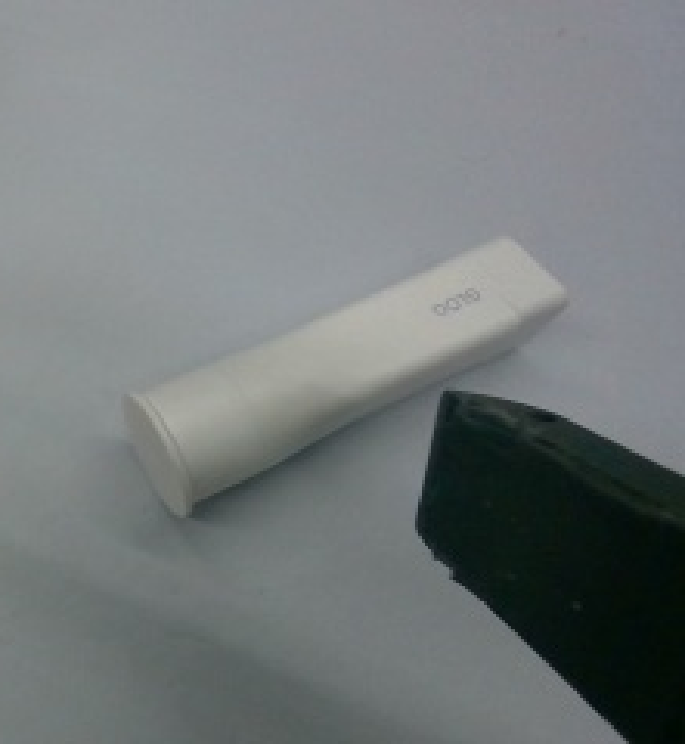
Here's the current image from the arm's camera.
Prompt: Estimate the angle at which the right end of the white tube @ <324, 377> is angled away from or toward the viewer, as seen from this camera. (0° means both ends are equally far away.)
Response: 29° away from the viewer

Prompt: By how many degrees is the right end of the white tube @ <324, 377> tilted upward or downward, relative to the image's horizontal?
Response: 26° upward

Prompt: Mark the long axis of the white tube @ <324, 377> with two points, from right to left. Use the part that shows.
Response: <550, 267> and <142, 466>

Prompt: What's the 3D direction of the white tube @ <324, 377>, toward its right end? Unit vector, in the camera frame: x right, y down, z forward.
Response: x=0.78, y=-0.42, z=0.46

